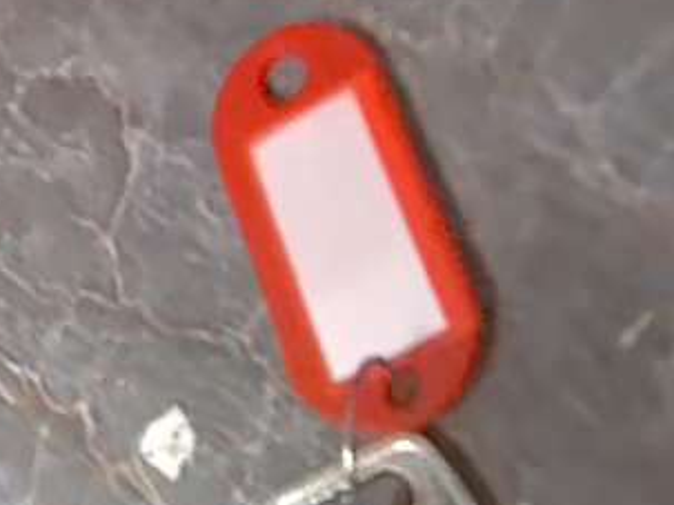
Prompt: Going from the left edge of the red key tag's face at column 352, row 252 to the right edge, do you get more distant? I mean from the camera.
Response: no

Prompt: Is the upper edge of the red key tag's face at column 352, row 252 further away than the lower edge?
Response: yes

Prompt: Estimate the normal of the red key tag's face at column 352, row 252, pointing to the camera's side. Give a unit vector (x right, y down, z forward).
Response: [-0.35, -0.26, -0.90]

